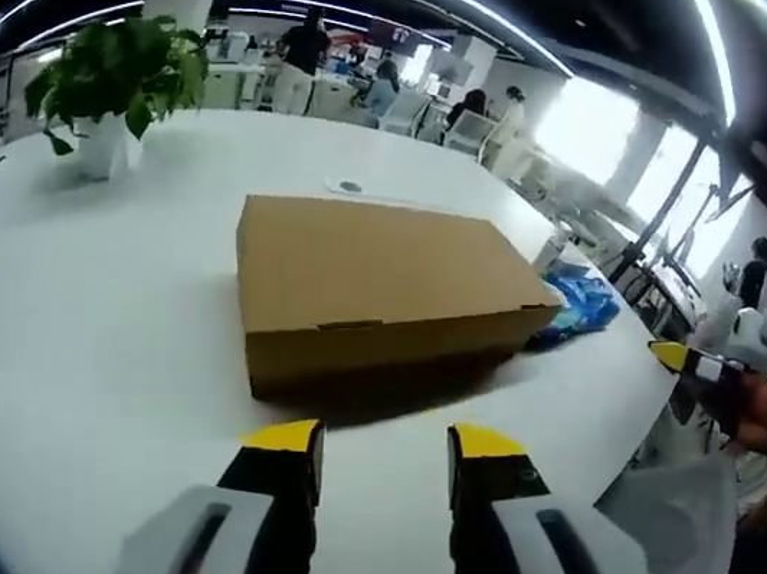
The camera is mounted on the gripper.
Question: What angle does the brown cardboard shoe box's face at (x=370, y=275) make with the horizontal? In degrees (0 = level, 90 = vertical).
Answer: 2°

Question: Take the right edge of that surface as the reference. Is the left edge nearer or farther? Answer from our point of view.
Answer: Nearer

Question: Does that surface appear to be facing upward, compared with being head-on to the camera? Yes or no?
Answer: Yes

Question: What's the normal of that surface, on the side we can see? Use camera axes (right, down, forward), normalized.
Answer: x=0.29, y=-0.70, z=-0.65

